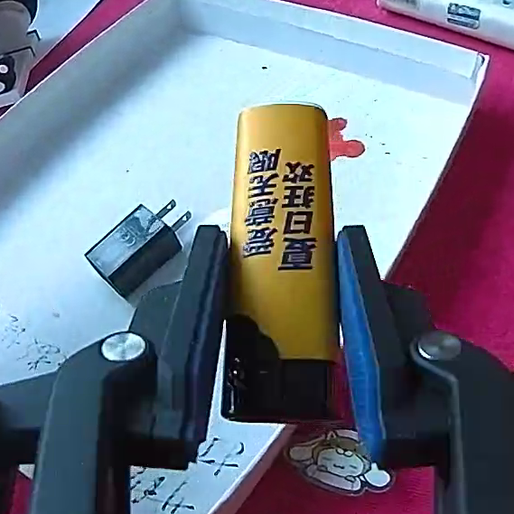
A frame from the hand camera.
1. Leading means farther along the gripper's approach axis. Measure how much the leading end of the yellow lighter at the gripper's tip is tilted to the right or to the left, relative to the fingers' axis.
0 degrees
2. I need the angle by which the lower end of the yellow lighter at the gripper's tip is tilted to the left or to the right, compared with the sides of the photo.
0 degrees
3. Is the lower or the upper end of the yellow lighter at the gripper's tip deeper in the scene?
upper
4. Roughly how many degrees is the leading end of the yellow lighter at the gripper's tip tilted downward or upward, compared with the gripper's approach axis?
up by 35 degrees
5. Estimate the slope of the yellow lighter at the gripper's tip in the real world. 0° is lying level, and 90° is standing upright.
9 degrees
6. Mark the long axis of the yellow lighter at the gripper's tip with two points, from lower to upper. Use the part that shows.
(284, 422) and (282, 104)
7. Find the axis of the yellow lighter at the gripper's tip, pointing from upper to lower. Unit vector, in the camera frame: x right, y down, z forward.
x=-0.02, y=0.92, z=-0.40
